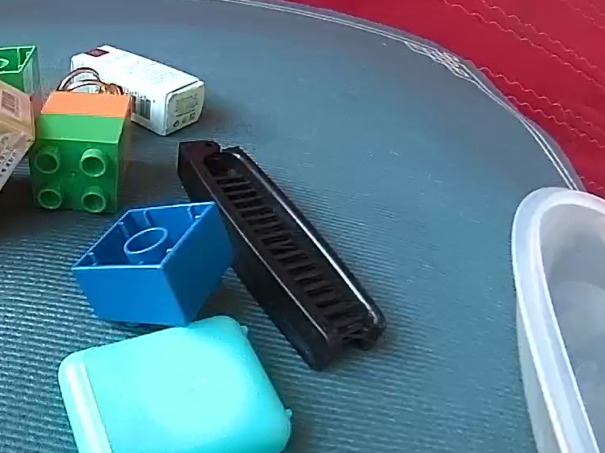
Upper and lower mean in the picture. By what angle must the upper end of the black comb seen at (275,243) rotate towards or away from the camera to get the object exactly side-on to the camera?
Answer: Turn it 40° towards the camera.
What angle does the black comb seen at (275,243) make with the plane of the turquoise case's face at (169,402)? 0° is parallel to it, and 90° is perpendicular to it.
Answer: 1°.
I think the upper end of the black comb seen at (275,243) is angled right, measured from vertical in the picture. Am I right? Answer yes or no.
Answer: No.
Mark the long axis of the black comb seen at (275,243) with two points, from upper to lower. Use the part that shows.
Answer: (193,132) and (347,361)
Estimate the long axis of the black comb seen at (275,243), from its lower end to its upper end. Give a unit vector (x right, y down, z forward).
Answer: [-0.48, -0.65, 0.59]
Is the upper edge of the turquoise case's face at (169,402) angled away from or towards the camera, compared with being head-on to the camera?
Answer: Away from the camera.
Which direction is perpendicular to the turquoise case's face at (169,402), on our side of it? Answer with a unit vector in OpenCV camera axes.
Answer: [0.28, -0.73, -0.62]
